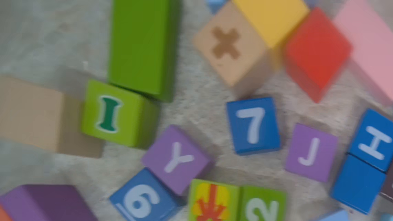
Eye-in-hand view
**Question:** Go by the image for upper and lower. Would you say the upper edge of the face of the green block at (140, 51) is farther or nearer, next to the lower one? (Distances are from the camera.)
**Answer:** Farther

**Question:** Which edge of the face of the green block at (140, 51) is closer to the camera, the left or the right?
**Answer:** Right

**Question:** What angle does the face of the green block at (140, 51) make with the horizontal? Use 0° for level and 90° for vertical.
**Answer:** 1°

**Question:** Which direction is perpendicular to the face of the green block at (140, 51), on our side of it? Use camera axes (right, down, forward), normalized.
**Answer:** (-0.34, -0.23, -0.91)

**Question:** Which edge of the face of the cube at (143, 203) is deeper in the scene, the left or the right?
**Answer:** Left

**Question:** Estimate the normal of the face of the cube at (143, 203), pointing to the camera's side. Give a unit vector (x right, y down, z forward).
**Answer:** (-0.35, -0.22, -0.91)

